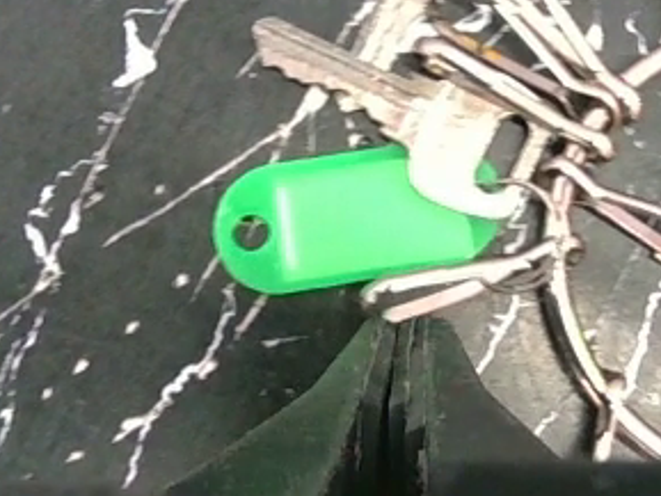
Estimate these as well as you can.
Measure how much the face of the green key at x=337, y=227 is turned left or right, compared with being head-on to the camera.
4° left
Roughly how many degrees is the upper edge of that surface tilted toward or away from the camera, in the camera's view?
7° away
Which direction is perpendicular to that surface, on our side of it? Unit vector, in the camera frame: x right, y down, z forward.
(-0.08, -0.10, -0.99)
